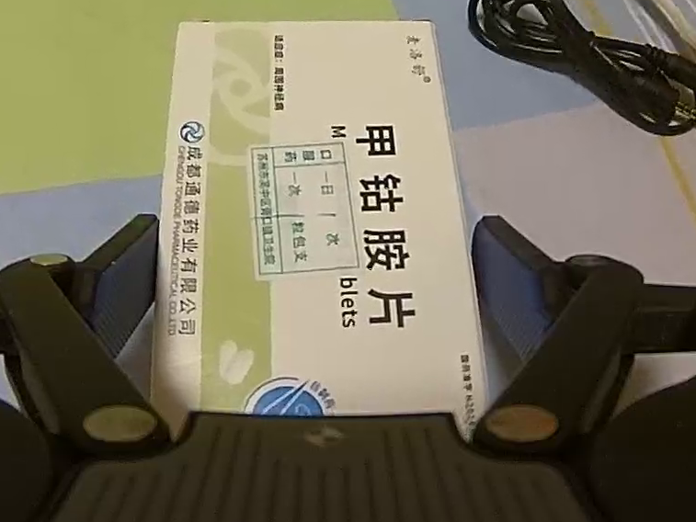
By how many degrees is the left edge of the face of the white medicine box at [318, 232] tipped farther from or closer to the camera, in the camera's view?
0°
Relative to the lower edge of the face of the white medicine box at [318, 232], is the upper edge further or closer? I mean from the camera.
further
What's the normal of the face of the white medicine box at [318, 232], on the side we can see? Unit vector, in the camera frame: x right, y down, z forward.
x=0.04, y=-0.33, z=-0.94
